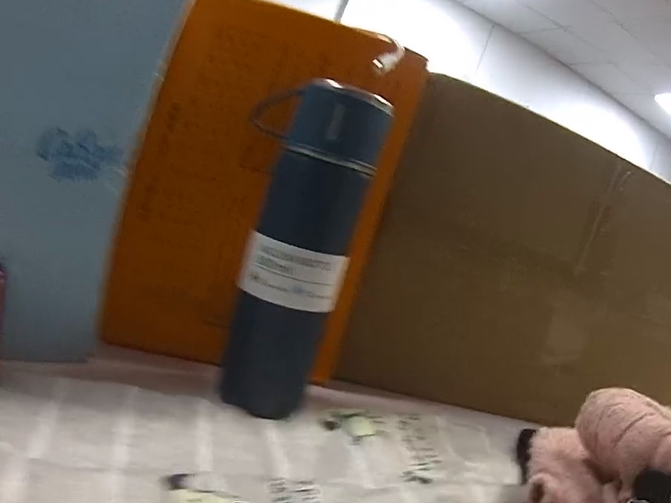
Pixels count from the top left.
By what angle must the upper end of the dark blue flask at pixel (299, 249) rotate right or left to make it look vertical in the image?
turn it left by 17 degrees

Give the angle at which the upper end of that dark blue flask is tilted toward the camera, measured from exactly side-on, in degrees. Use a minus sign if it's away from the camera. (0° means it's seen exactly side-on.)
8

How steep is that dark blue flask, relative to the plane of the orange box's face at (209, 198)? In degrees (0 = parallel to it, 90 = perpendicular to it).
1 degree

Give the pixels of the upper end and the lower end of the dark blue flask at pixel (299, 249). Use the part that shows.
(355, 87) and (254, 415)

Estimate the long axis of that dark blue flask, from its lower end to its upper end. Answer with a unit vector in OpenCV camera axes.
x=0.30, y=-0.95, z=-0.11

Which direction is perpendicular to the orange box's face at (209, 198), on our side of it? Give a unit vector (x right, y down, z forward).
x=0.17, y=0.19, z=-0.97

